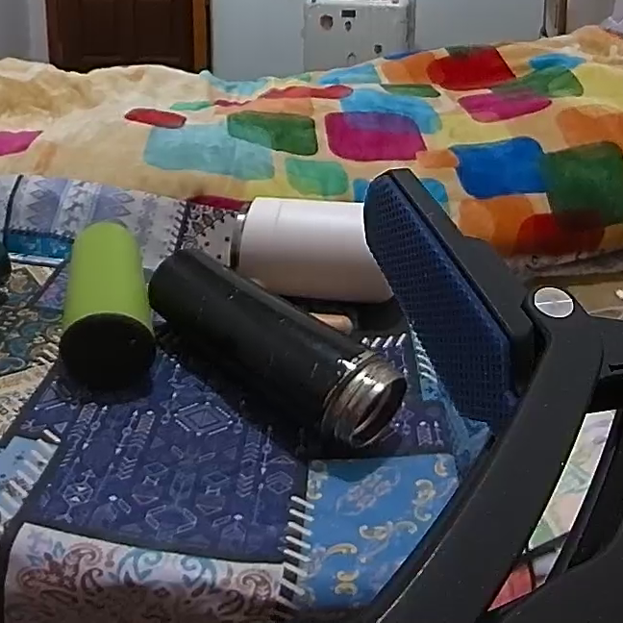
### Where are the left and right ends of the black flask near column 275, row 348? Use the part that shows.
column 160, row 264 and column 394, row 424

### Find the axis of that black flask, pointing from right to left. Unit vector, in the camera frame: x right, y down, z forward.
(-0.72, -0.45, 0.53)

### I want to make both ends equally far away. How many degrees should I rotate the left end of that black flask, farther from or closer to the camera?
Turn it 35 degrees closer to the camera.

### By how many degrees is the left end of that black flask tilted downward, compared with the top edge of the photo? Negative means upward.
-34

